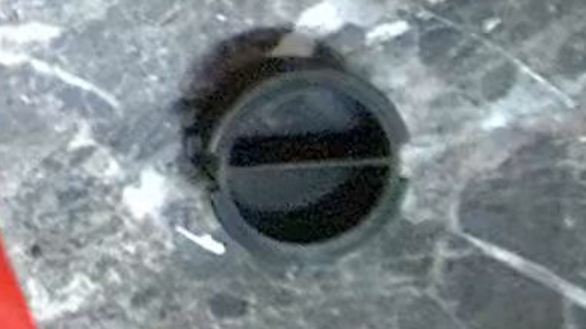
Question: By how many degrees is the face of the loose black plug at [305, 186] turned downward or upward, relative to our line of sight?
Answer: 31° down

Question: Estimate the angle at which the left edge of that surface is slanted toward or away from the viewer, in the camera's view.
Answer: 28° toward

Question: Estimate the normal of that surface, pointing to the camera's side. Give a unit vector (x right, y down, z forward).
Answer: [0.42, 0.45, -0.79]

